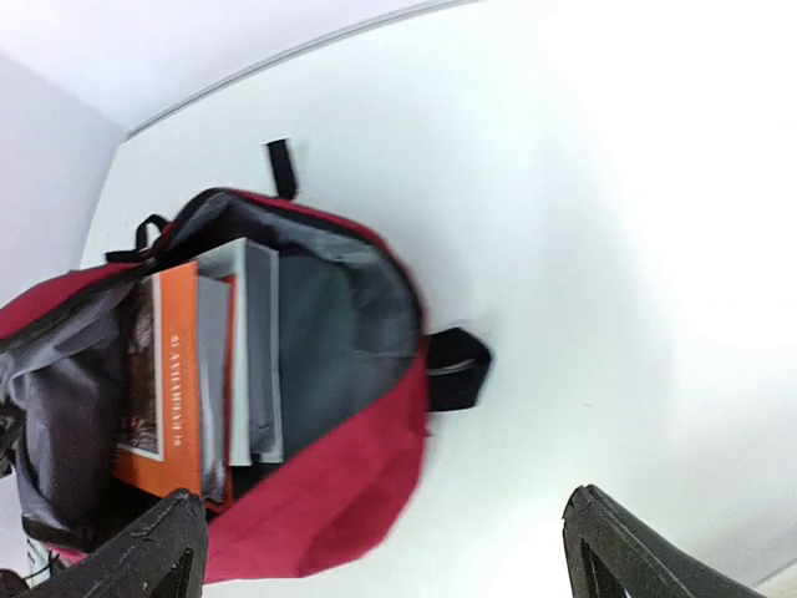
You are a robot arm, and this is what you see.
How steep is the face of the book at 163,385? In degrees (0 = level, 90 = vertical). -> 10 degrees
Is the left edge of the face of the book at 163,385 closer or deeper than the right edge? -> Deeper
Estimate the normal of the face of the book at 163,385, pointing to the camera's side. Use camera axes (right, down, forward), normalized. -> (-0.33, -0.14, -0.94)
